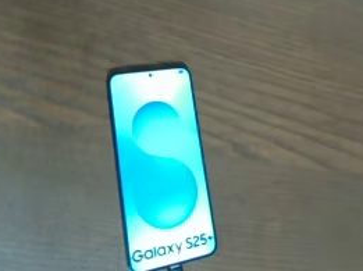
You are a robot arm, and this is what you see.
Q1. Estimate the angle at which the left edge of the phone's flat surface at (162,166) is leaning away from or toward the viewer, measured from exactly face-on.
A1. 17 degrees toward

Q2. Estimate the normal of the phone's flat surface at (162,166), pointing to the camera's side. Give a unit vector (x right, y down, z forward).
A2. [0.33, -0.05, -0.94]

